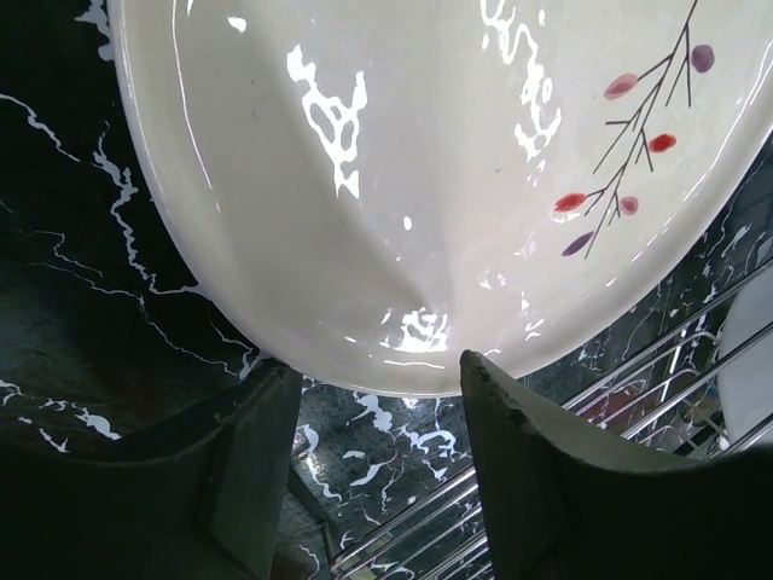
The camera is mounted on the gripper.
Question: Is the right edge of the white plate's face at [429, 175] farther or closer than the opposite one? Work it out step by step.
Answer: Normal (right, down, forward): (0.45, 0.51, -0.73)
Result: farther

